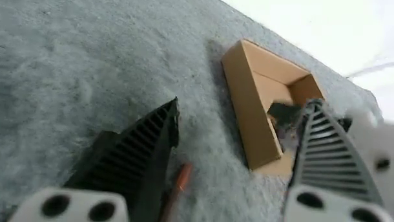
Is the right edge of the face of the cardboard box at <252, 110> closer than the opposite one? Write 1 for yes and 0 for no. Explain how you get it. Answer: Normal (right, down, forward): (-0.79, -0.19, -0.58)
Result: 1
